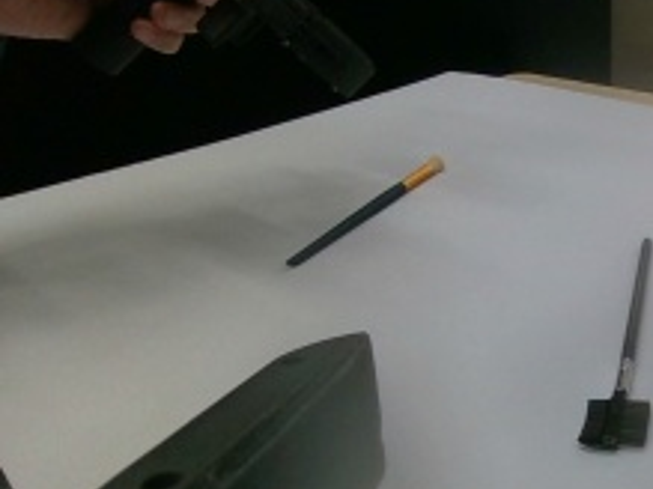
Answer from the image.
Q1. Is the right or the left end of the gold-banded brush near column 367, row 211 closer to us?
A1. The left end.

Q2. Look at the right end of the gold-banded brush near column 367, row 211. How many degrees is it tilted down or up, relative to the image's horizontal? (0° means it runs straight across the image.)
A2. 35 deg up.

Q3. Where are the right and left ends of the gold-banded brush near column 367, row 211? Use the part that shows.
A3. column 441, row 160 and column 289, row 265

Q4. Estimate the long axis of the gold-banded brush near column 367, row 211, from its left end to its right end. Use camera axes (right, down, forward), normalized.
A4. [0.62, -0.48, 0.61]

